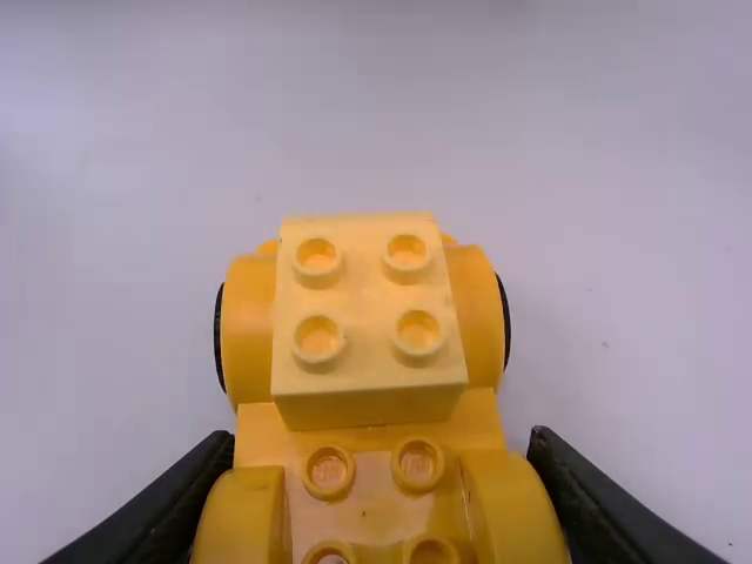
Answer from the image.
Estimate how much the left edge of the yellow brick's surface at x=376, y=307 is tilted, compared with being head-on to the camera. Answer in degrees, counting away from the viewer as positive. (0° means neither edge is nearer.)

-1

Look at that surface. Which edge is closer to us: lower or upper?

lower

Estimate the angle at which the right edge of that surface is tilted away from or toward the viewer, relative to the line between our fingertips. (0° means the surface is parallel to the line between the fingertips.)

2 deg away

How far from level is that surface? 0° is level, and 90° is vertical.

3 deg

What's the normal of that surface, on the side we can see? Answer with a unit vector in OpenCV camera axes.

x=0.01, y=-0.51, z=-0.86

